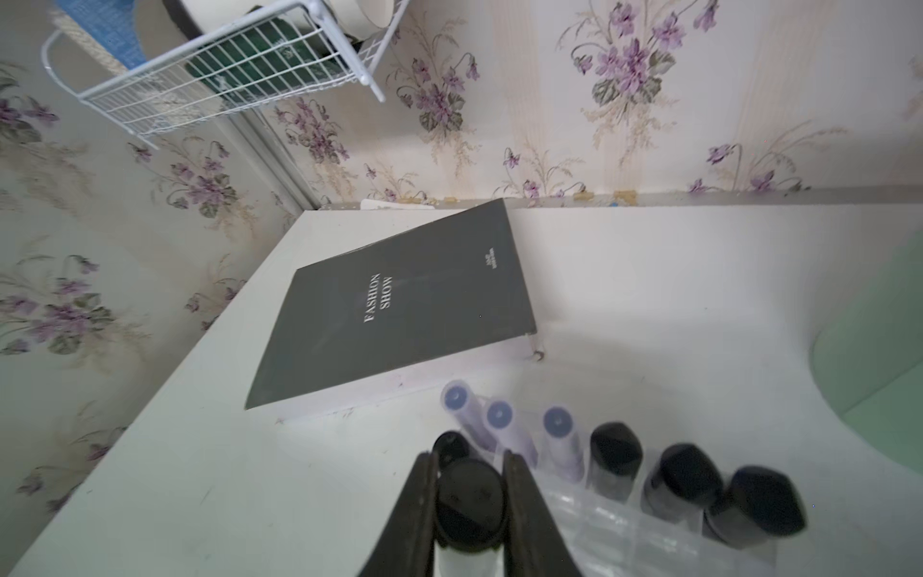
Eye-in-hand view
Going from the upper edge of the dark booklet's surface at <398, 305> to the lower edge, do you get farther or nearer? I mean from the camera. Nearer
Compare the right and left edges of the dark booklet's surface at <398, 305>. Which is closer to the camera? Right
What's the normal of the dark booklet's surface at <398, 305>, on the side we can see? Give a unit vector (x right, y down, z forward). x=-0.32, y=-0.62, z=-0.72
